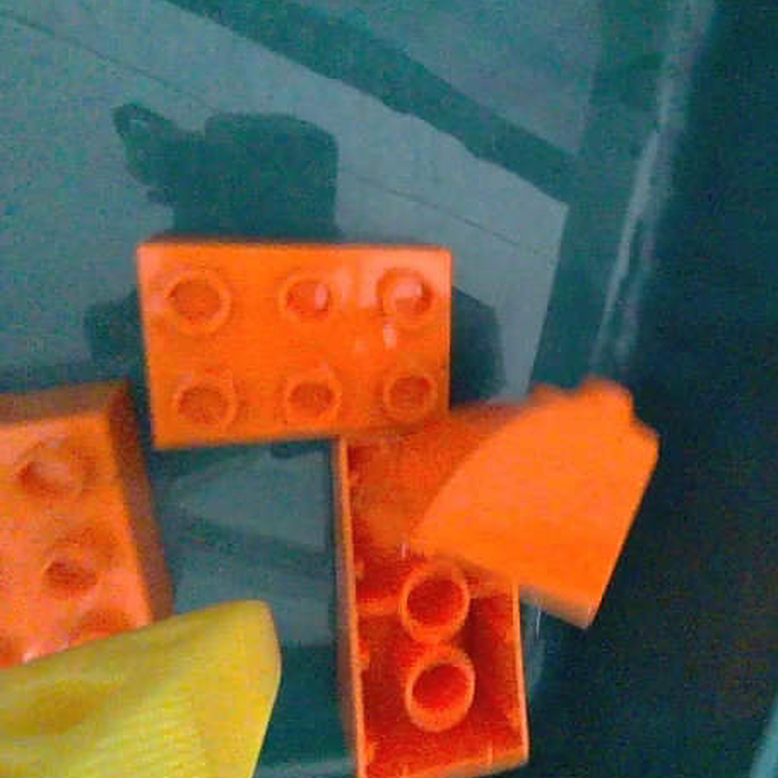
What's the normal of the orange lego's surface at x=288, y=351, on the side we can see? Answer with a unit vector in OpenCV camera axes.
x=0.18, y=0.25, z=-0.95
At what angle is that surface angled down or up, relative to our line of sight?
Down by 12°
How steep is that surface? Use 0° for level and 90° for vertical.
1°
